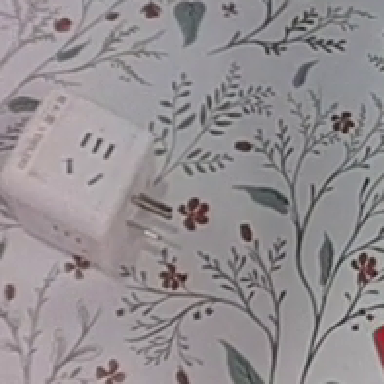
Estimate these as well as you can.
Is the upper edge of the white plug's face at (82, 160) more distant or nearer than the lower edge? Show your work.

Normal (right, down, forward): [0.04, -0.38, -0.92]
Result: More distant

